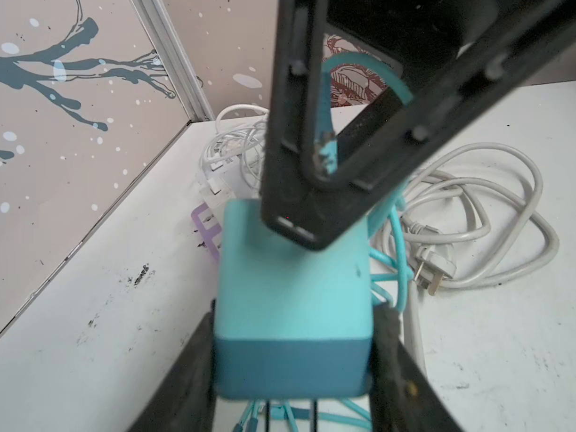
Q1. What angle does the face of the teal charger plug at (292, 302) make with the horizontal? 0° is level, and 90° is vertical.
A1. 45 degrees

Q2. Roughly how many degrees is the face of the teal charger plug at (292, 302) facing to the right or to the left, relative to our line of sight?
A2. right by 3 degrees

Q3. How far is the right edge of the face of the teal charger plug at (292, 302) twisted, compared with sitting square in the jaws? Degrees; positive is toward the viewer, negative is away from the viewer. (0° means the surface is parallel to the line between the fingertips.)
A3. -2

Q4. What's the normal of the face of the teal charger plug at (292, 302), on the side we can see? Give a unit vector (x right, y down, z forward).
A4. [0.03, -0.07, -1.00]

